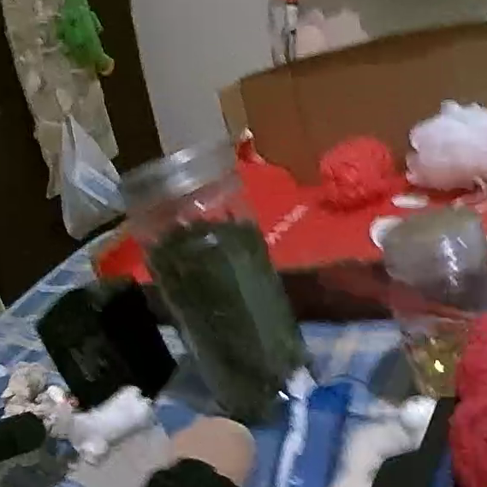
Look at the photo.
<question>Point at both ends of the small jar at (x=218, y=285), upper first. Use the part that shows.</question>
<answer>(x=168, y=154) and (x=281, y=410)</answer>
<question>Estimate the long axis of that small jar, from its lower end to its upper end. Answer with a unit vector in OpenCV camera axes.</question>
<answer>[-0.37, -0.89, -0.26]</answer>
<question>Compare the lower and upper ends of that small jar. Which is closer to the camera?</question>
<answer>The upper end</answer>
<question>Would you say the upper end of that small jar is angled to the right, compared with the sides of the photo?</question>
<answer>No</answer>
